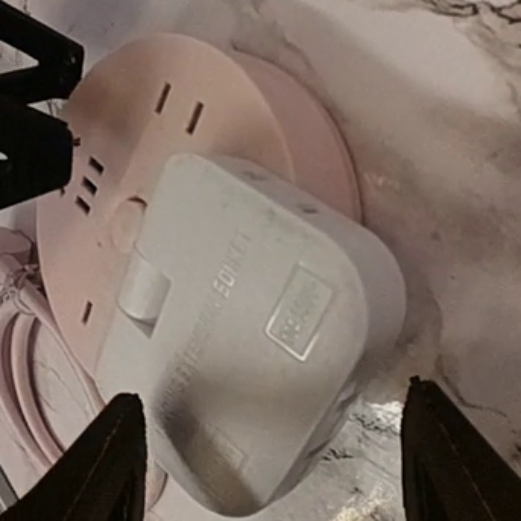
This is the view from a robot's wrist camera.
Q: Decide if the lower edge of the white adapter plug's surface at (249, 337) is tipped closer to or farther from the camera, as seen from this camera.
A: Farther.
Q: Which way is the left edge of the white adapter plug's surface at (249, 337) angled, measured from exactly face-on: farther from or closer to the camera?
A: Farther.
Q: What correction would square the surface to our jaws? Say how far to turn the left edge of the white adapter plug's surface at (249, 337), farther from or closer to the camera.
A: Turn it 36 degrees closer to the camera.
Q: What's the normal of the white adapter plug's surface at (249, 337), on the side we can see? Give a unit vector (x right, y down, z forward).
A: [-0.59, 0.07, -0.80]
